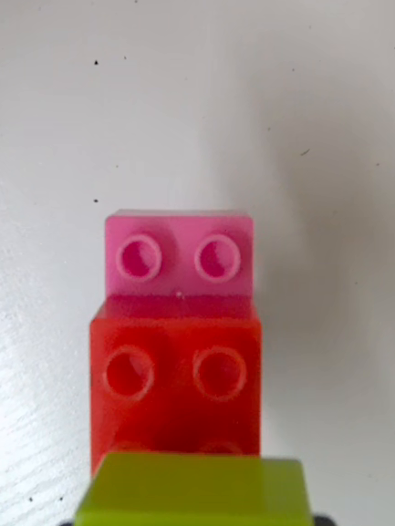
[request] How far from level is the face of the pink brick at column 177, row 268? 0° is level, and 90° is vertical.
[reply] 5 degrees
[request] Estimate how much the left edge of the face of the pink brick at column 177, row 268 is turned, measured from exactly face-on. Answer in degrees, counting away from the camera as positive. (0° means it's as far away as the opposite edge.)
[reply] 5
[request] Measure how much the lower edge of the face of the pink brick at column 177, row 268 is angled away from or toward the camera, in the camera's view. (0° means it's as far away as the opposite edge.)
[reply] 8 degrees away
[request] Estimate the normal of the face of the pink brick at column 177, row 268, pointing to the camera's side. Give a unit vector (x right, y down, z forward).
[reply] x=-0.05, y=0.13, z=-0.99
